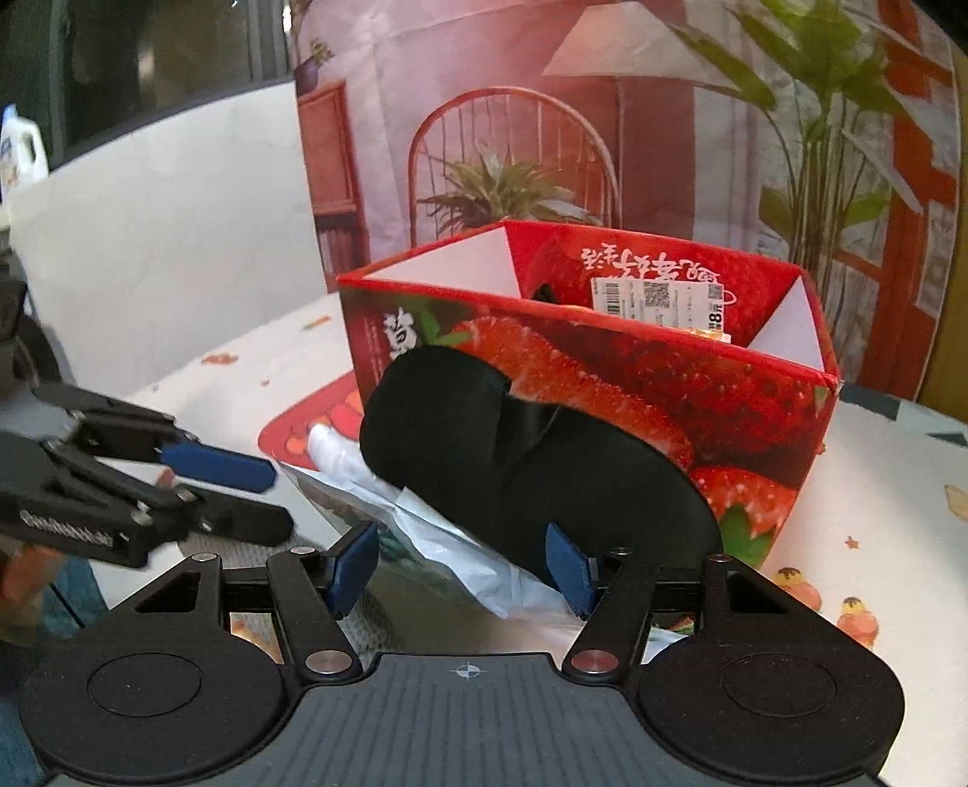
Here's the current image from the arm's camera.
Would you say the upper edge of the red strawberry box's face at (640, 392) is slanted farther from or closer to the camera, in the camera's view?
Closer to the camera.

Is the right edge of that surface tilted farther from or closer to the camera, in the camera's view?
Closer to the camera.

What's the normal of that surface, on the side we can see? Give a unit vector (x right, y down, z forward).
(-0.56, 0.45, -0.70)

